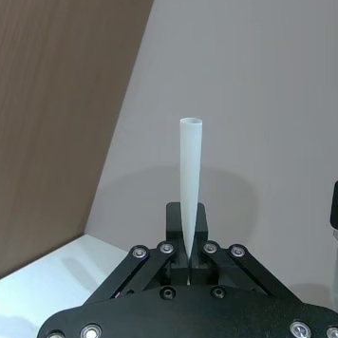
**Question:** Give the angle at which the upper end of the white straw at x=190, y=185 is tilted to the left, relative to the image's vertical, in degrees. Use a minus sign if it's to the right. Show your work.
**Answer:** Ends: upper x=191, y=118; lower x=188, y=255
Result: -1

